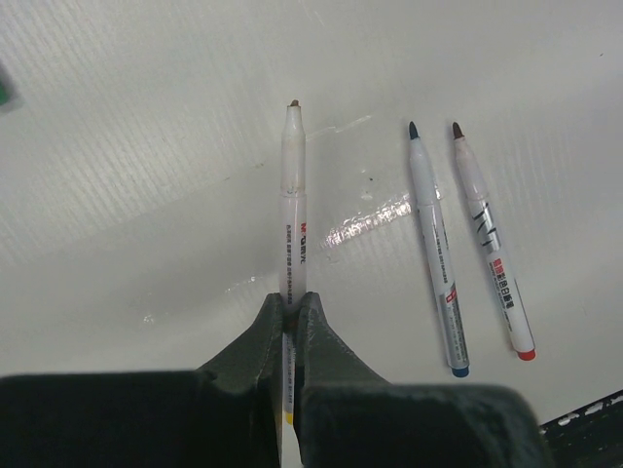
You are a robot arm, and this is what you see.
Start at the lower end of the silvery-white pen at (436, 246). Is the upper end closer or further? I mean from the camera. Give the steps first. Ends: upper (412, 122); lower (461, 377)
Axis, lower to upper (right, down, forward): [-0.28, -0.91, -0.31]
Result: Closer
